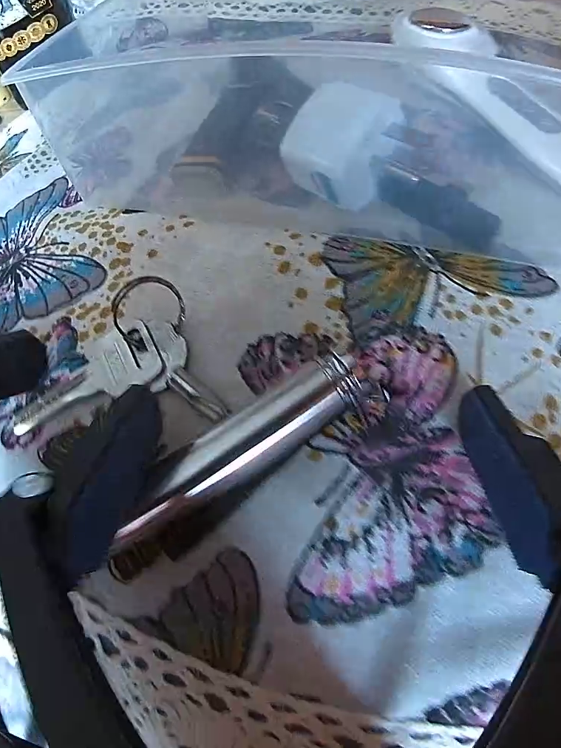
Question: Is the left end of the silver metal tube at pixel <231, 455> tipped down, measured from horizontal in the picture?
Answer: Yes.

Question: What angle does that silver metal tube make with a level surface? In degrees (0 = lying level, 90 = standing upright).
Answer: 3 degrees.

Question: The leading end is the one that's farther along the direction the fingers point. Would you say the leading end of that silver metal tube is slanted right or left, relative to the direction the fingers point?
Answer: Right.

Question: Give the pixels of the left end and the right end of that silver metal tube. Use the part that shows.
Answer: <103, 543> and <356, 360>

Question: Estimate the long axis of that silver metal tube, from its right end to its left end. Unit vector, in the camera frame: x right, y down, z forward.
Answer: x=-0.78, y=0.59, z=-0.20

